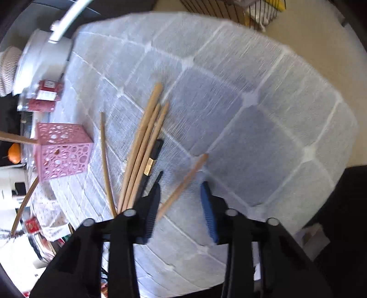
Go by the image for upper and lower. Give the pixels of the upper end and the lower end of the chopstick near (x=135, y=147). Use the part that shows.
(x=160, y=83) and (x=118, y=213)
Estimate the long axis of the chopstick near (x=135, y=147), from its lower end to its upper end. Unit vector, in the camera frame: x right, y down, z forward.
(0.40, -0.88, -0.25)
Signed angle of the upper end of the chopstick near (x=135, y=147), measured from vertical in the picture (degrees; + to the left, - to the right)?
-18
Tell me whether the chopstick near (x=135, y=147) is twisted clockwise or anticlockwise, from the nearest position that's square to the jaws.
clockwise
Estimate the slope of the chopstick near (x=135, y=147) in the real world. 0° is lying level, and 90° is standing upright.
1 deg
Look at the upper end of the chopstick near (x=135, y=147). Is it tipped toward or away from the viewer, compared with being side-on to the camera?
toward
